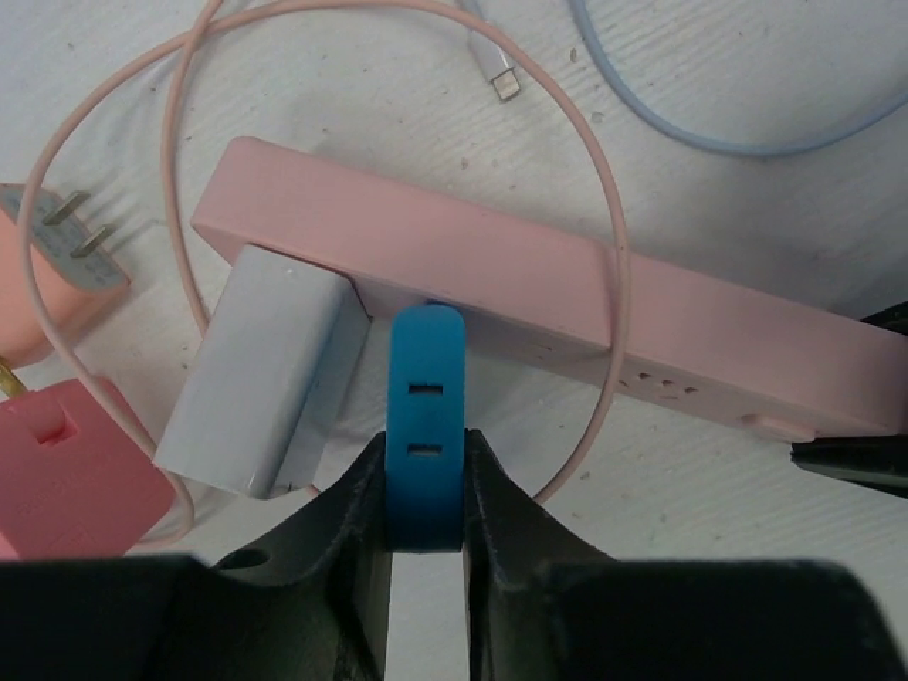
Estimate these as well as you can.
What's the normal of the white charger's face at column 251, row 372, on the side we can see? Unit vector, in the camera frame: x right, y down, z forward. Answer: (0.05, -0.22, -0.97)
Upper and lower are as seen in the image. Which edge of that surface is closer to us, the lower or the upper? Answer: the lower edge
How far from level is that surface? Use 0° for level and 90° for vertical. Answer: 27 degrees
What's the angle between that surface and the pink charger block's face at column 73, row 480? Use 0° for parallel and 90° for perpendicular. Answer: 72 degrees
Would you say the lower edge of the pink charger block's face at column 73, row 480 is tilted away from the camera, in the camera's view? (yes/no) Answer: no
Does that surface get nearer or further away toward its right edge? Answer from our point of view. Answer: further away
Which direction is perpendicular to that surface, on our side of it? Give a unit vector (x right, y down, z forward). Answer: (0.88, -0.45, -0.18)
